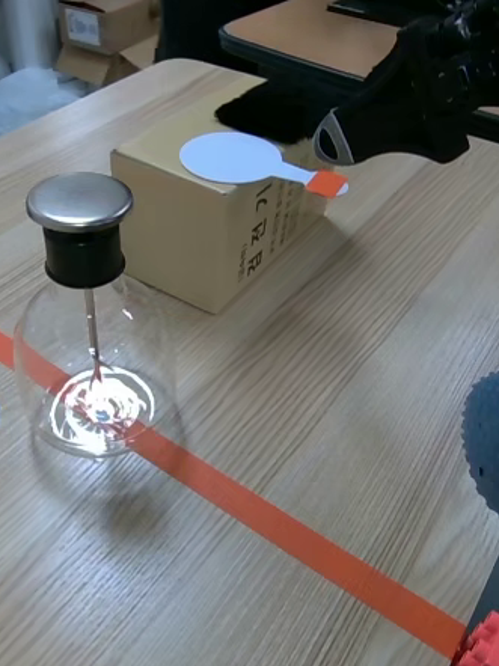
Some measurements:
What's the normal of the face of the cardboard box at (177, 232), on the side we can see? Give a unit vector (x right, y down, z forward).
x=-0.50, y=0.55, z=-0.67

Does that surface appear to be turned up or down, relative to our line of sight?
down

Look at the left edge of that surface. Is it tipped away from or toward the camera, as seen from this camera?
away

